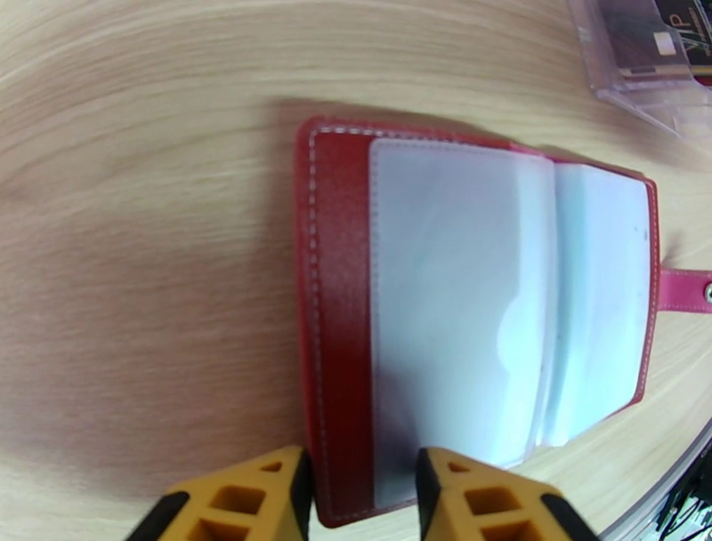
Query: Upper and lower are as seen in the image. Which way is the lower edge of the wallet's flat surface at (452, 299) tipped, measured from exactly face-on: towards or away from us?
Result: Away
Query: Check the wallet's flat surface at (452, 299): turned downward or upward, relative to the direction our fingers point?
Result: Up
